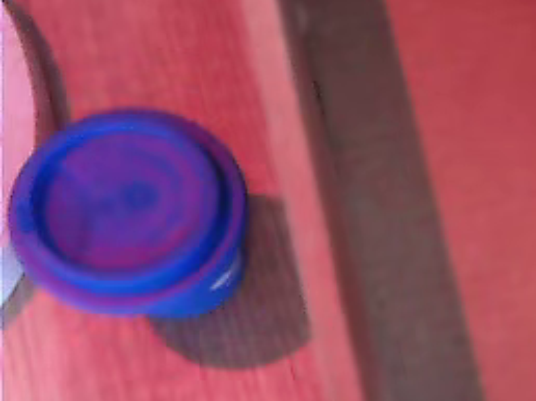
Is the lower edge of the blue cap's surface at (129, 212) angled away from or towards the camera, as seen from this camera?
Towards

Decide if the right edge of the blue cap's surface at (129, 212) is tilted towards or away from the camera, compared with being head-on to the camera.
Towards

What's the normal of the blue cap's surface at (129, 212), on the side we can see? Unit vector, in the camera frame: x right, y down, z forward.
(-0.13, -0.26, -0.96)

